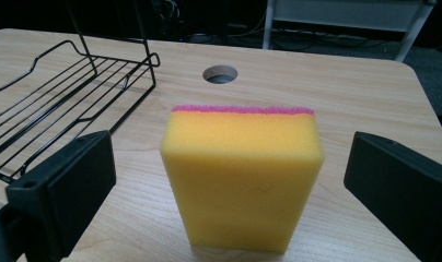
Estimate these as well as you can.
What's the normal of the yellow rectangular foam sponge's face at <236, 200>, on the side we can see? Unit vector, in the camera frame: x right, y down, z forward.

(-0.07, 0.70, -0.71)

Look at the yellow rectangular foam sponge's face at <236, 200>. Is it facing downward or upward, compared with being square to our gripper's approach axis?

down

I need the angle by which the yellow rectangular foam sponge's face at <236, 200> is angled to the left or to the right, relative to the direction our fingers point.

left by 7 degrees

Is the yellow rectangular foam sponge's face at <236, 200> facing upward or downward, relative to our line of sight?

down

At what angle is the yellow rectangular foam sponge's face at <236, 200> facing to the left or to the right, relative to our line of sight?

left by 4 degrees

